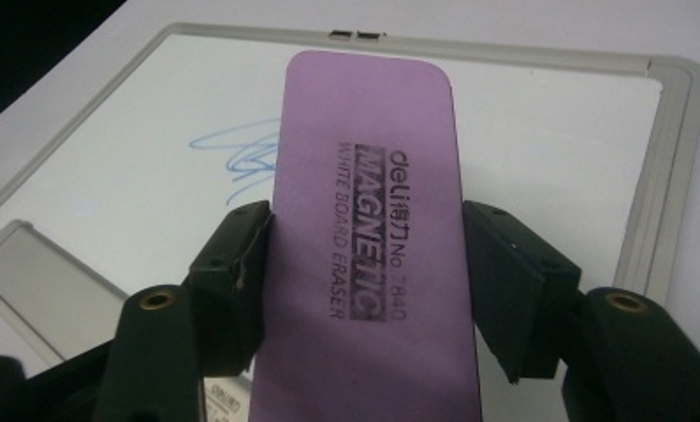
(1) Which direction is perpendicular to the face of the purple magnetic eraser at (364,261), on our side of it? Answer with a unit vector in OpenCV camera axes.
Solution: [0.07, -0.36, -0.93]
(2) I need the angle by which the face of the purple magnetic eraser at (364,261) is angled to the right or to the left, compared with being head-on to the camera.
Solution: right by 7 degrees
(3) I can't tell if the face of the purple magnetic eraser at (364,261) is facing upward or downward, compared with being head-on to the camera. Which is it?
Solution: up
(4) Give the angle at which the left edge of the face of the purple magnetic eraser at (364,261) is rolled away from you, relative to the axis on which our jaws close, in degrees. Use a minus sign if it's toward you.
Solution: -1
